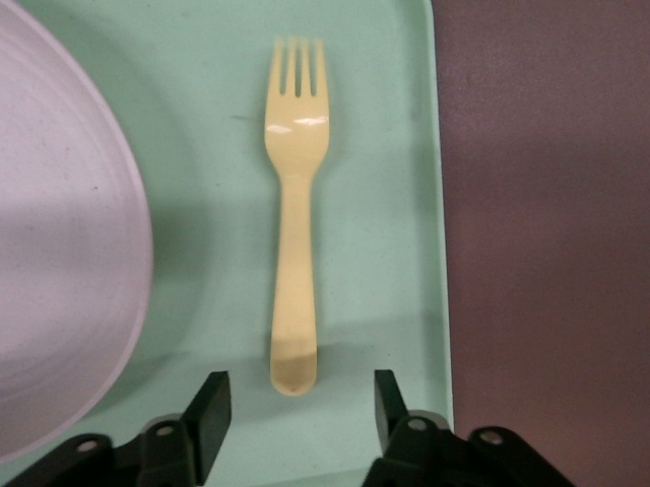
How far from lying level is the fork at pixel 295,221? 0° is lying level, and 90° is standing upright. 1 deg
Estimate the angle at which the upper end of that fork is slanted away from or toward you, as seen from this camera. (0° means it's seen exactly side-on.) 10 deg toward
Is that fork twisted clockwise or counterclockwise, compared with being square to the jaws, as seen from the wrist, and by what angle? 2 deg CW
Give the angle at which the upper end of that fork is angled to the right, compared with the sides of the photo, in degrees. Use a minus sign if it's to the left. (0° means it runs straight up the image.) 1
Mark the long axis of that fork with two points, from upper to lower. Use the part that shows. 298,38 and 293,395
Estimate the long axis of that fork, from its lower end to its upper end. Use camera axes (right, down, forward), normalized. [0.03, -0.98, -0.20]
